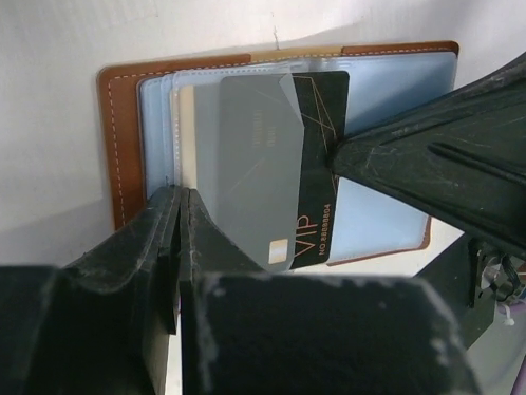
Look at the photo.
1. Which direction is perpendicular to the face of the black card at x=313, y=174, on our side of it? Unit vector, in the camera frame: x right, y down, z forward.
x=0.52, y=0.41, z=-0.75
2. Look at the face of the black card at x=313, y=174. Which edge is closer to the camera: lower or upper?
the upper edge
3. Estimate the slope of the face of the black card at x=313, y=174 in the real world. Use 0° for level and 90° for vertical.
8°
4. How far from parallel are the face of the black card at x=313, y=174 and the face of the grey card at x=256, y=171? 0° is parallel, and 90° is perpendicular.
2°
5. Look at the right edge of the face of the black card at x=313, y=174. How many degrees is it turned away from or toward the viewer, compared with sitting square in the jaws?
away from the viewer by 23°
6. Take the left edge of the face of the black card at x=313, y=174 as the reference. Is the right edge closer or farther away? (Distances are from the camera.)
farther away
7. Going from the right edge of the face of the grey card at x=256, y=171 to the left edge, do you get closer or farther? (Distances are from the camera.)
closer
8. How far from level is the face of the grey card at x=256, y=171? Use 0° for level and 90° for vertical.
10°
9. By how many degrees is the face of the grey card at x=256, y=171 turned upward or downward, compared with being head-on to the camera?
downward by 24°
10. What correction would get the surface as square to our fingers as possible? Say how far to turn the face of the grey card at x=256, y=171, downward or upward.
turn it downward by 32°
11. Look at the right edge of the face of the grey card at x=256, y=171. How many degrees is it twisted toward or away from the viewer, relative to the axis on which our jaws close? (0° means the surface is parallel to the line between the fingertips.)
away from the viewer by 21°
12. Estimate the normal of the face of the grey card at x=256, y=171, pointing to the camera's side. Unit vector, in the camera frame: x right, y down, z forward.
x=0.49, y=0.40, z=-0.77
